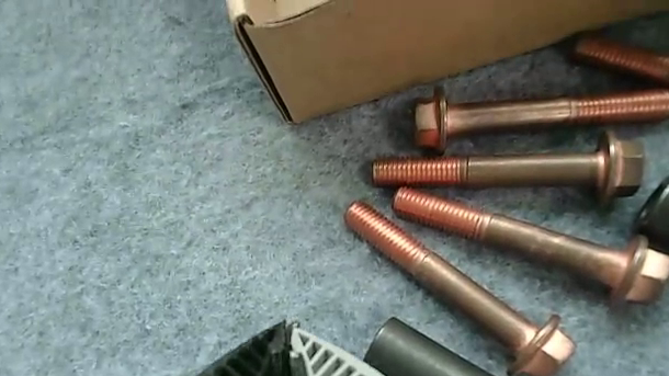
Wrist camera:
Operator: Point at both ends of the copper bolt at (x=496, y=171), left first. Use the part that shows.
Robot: (x=372, y=175) and (x=642, y=168)
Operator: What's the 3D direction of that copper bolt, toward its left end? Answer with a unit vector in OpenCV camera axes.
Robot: (-0.96, 0.01, 0.28)
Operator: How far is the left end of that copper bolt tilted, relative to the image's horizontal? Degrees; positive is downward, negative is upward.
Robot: 1
